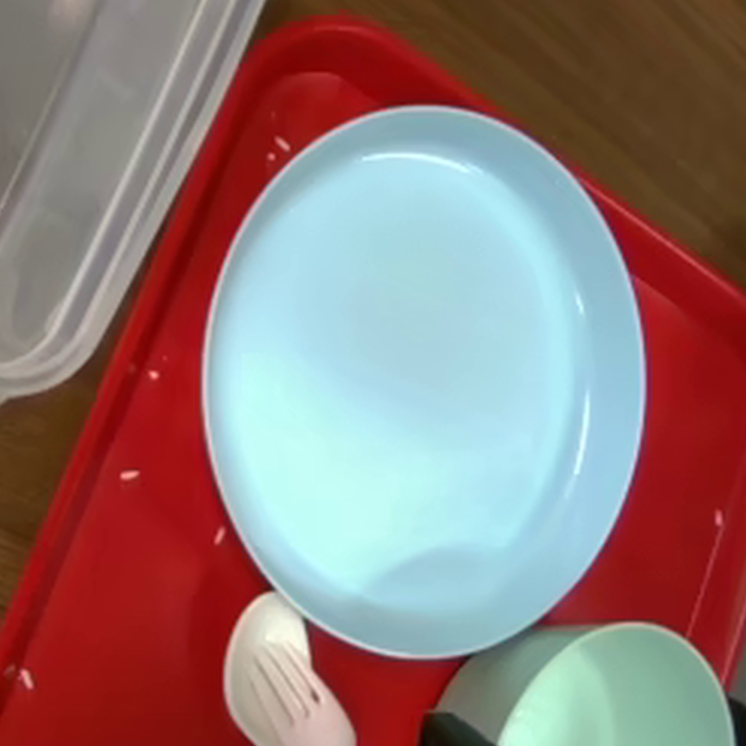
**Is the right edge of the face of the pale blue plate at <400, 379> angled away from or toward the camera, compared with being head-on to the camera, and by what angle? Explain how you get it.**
Normal (right, down, forward): x=0.58, y=-0.02, z=-0.81
Result: Away by 37°.

